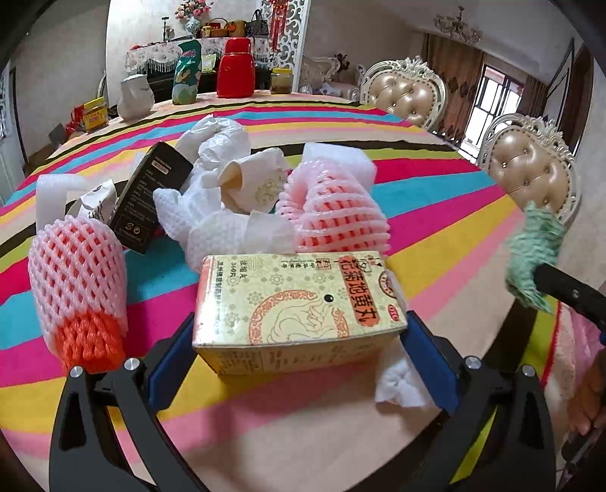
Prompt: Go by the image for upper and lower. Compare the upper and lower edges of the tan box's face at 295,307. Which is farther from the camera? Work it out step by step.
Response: Normal (right, down, forward): (0.11, -0.69, -0.72)
Result: Upper.

